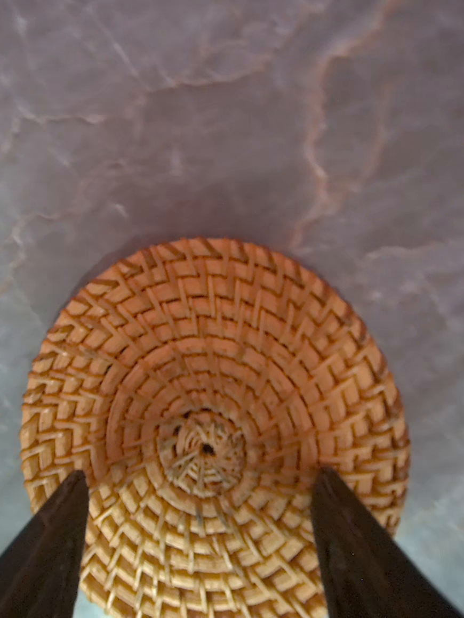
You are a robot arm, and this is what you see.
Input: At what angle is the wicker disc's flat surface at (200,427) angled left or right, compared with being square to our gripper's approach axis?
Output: left by 7°
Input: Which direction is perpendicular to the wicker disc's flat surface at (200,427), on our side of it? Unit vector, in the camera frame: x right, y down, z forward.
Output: (-0.01, 0.02, -1.00)
